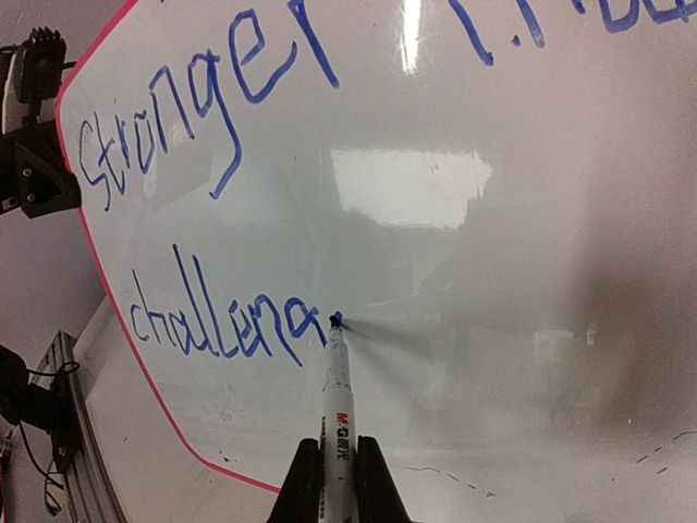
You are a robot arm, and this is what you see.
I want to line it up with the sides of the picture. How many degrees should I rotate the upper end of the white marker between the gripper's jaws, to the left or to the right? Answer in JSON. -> {"turn": "none", "degrees": 0}
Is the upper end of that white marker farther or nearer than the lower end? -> Farther
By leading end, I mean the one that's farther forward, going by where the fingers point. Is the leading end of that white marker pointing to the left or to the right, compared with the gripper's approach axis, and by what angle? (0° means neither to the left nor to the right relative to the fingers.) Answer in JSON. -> {"direction": "none", "degrees": 0}
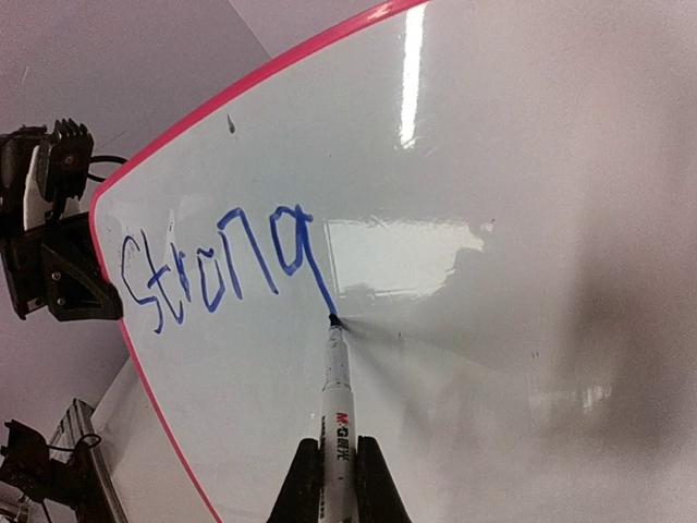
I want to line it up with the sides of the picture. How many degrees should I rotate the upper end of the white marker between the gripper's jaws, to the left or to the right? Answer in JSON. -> {"turn": "right", "degrees": 1}
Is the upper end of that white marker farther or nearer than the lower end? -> Farther
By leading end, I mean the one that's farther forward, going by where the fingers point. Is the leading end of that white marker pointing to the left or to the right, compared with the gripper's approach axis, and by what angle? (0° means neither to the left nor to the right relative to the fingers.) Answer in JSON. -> {"direction": "left", "degrees": 1}
